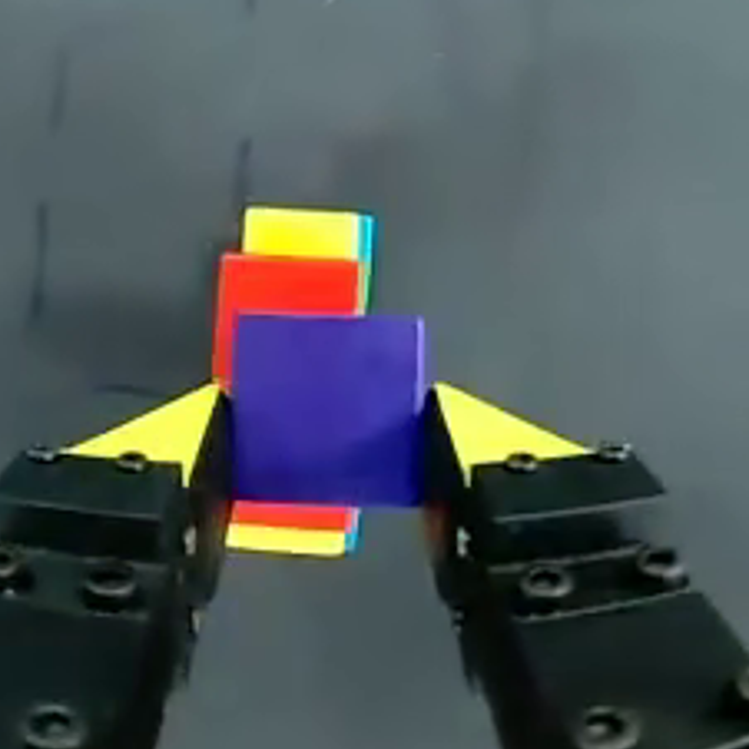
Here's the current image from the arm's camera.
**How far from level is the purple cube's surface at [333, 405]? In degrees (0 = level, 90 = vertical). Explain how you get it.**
Normal (right, down, forward): x=0.03, y=-0.05, z=-1.00
Up: x=0.06, y=0.04, z=-1.00
Result: 5 degrees

